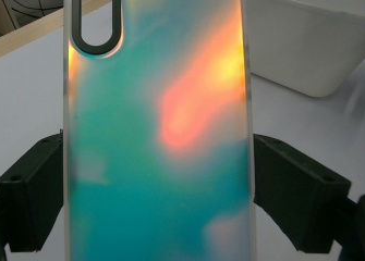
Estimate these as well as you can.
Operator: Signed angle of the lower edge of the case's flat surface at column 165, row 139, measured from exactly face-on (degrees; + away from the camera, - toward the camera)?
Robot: 5
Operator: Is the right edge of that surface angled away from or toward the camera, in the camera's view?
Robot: Away
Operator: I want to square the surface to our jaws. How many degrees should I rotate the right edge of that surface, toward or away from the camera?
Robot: Turn it toward the camera by 3 degrees
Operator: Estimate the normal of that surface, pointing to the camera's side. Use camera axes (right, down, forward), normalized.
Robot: x=0.24, y=0.04, z=-0.97
